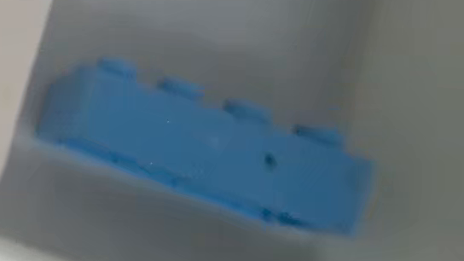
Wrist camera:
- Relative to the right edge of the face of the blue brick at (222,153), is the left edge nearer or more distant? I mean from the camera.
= nearer
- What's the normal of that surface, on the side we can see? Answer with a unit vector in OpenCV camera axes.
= (0.47, -0.05, -0.88)
